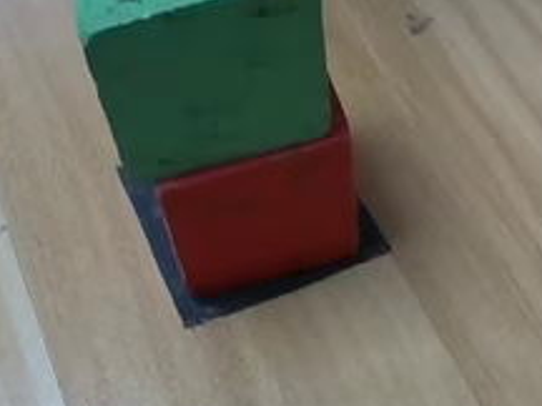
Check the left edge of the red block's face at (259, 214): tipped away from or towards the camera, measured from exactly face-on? Towards the camera.
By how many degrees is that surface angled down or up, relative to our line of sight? Down by 47 degrees.
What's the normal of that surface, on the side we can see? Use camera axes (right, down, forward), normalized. x=0.22, y=0.71, z=-0.67
